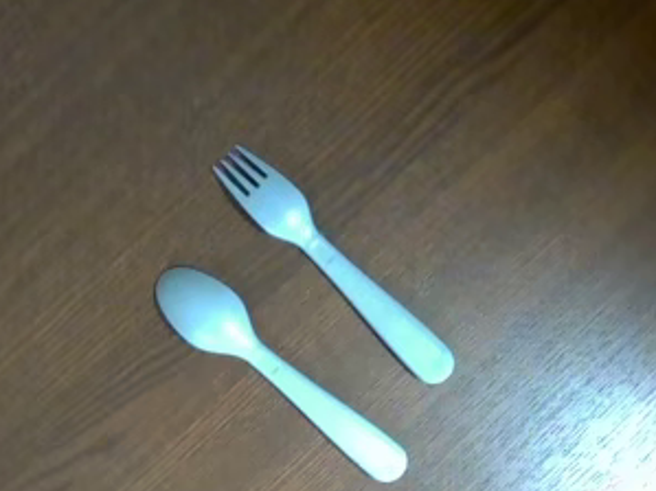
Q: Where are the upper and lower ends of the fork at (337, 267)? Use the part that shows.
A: (225, 155) and (446, 378)
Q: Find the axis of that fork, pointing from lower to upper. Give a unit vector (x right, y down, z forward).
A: [-0.70, -0.70, -0.10]
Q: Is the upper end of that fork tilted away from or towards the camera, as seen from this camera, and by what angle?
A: towards by 8 degrees
